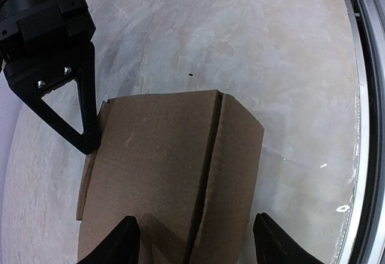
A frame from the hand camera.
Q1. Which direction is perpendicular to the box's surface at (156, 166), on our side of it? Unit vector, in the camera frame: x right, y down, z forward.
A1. x=-0.56, y=-0.28, z=-0.78

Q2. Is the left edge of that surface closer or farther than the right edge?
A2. Farther

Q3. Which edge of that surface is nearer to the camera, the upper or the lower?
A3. The lower edge

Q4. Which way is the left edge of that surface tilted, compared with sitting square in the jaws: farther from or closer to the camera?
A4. Farther

